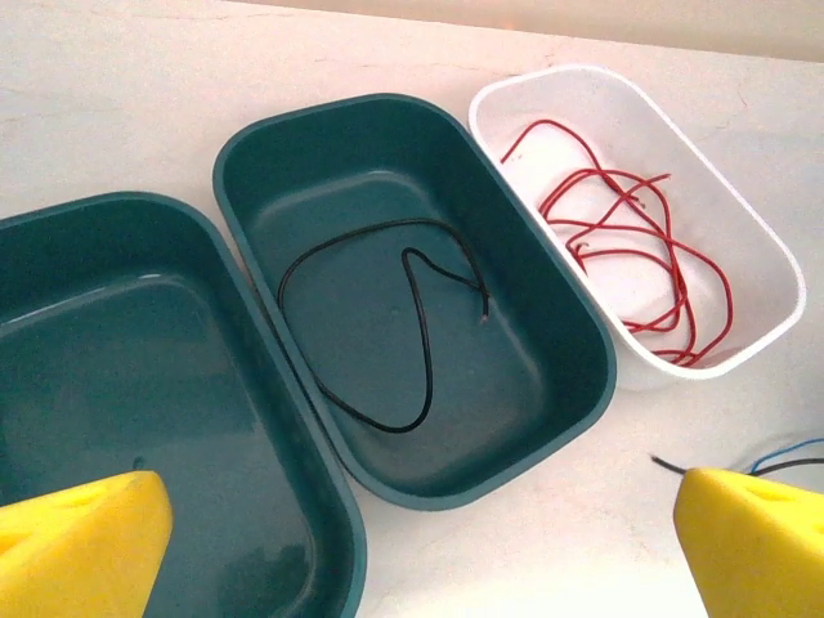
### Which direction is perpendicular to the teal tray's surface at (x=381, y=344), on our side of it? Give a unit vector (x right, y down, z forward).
(0.19, -0.43, -0.88)

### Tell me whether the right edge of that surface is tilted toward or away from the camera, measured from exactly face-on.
away

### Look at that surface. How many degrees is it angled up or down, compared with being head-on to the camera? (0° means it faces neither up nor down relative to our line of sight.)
up by 22 degrees

